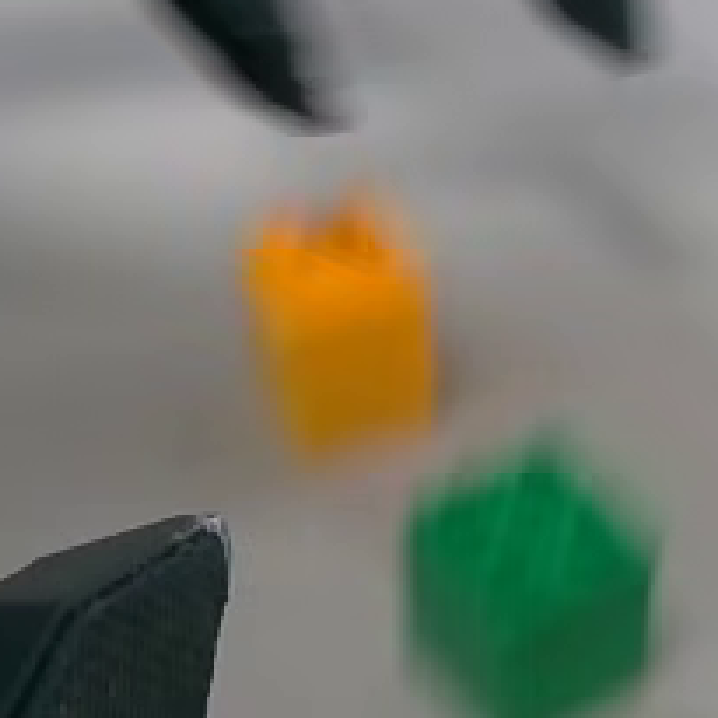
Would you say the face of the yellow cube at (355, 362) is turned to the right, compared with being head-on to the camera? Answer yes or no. Yes
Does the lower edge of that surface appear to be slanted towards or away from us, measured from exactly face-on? Away from us
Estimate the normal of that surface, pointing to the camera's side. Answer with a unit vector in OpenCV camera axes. [0.34, 0.56, -0.76]
